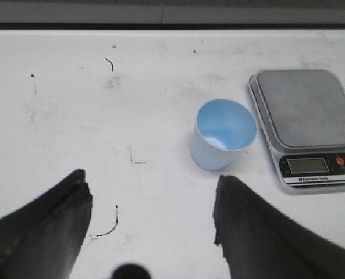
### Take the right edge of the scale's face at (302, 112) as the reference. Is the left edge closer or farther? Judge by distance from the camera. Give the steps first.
Normal (right, down, forward): (0.11, -0.48, -0.87)
Result: closer

